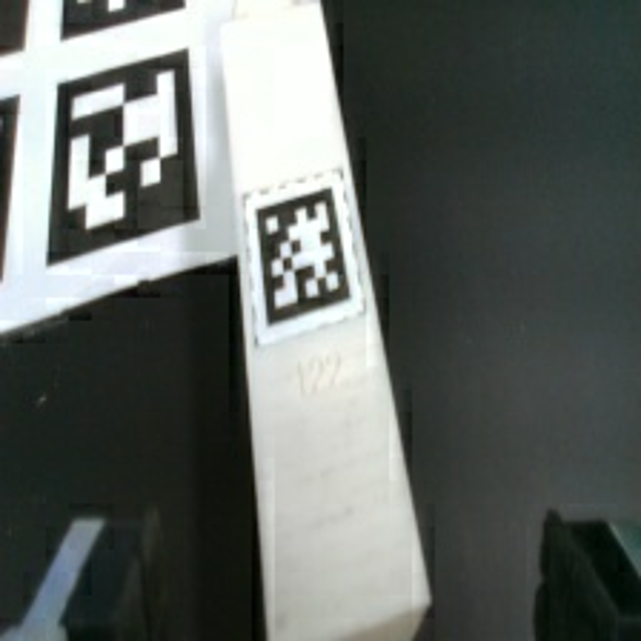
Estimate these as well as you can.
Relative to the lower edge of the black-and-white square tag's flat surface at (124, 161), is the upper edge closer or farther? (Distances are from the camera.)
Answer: farther
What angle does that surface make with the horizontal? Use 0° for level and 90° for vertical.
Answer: 0°
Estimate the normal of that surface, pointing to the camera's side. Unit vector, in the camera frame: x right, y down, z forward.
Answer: (-0.01, -0.53, -0.85)
